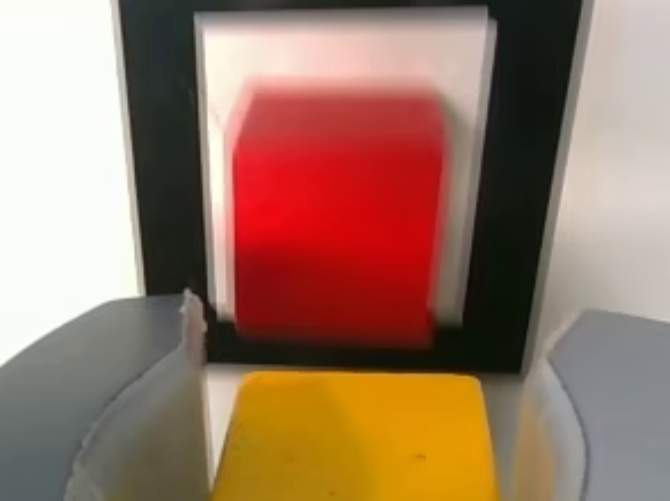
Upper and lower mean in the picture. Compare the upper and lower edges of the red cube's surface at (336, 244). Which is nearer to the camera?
Upper
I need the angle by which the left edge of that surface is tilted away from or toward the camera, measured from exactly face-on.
0 deg
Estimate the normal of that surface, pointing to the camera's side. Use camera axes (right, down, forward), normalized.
[-0.01, 0.37, -0.93]
